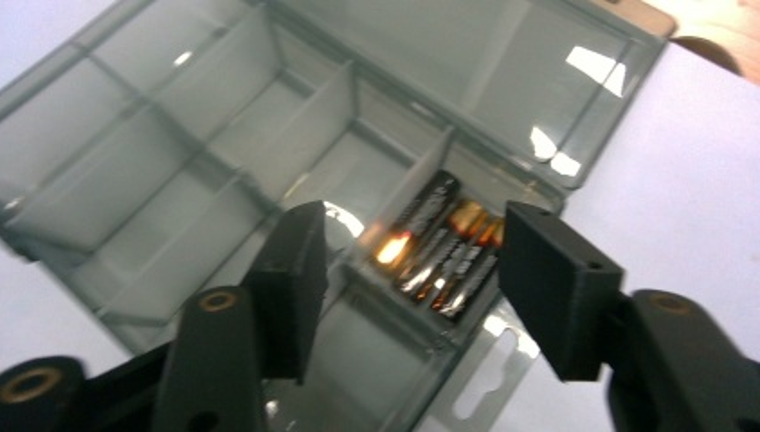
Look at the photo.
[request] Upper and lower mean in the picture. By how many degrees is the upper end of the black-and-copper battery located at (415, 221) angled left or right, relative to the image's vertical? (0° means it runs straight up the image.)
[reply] right by 39 degrees
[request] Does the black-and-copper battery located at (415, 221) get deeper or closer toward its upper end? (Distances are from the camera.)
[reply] deeper
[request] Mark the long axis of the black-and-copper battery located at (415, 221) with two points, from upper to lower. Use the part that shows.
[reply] (452, 175) and (380, 266)
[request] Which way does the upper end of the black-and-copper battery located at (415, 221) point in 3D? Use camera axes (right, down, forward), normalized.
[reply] [0.62, -0.74, 0.25]
